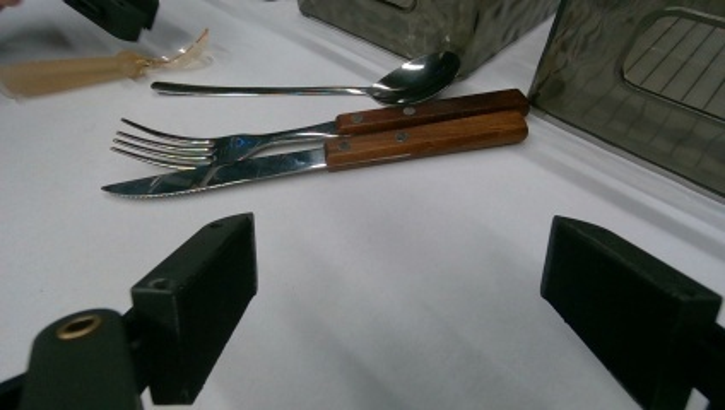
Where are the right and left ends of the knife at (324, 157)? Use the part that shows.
(526, 123) and (105, 195)

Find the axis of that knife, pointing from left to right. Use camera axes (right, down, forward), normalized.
[0.99, -0.17, 0.01]

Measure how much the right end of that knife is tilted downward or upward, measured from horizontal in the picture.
10° up.

